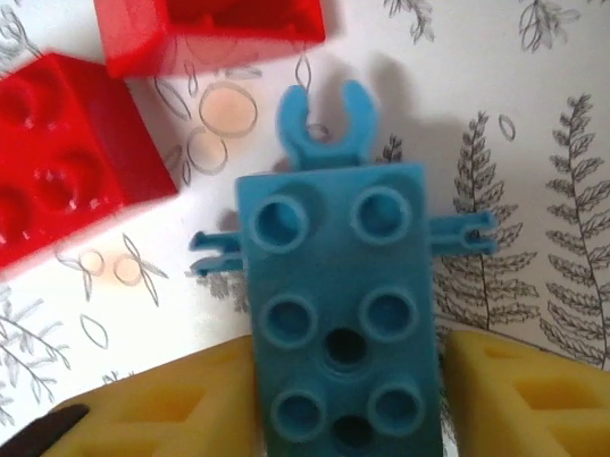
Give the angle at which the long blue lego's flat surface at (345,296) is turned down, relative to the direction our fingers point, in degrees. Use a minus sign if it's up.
-20
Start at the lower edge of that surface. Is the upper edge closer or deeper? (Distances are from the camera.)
closer
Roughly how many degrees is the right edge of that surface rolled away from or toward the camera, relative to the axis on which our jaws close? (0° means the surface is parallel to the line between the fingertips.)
away from the camera by 1°
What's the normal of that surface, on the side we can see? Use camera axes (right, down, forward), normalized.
(-0.09, 0.18, -0.98)
